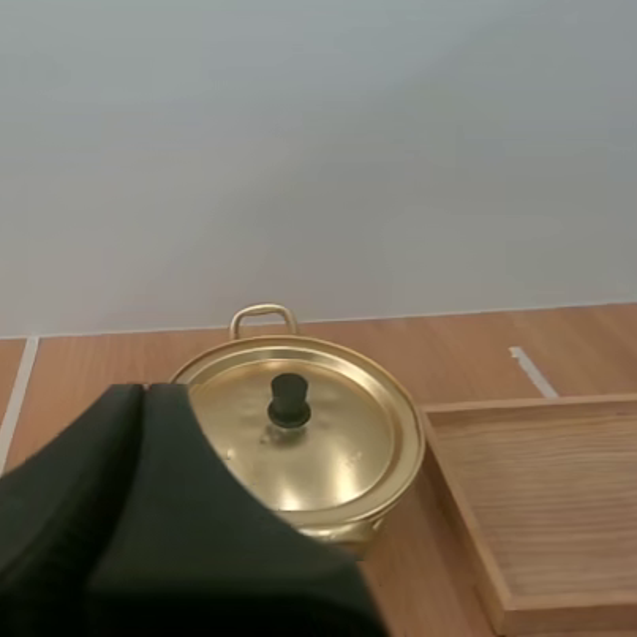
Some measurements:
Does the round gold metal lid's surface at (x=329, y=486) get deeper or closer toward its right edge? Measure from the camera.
Deeper

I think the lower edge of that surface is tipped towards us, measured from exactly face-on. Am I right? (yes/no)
Yes

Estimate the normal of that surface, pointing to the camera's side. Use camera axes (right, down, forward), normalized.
[0.09, -0.82, -0.57]

